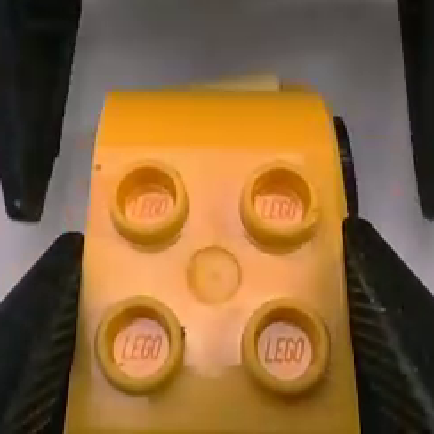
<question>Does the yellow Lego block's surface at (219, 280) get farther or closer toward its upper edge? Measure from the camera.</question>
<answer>Farther.</answer>
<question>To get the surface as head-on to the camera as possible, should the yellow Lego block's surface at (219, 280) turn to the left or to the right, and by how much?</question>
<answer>Turn it 1° right.</answer>
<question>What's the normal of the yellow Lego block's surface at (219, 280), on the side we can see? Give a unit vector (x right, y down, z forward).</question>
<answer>(-0.02, -0.26, -0.97)</answer>
